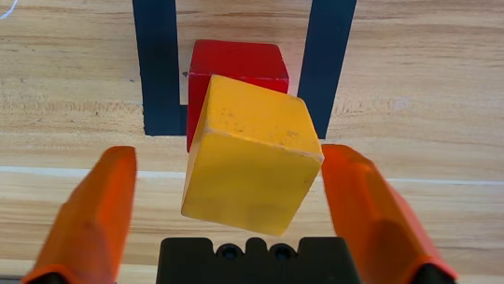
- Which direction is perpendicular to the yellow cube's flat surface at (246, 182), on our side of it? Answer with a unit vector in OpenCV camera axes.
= x=0.03, y=0.56, z=-0.83
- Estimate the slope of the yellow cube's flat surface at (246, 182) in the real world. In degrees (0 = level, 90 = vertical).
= 2 deg
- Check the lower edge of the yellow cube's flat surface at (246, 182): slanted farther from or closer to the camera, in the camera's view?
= farther from the camera
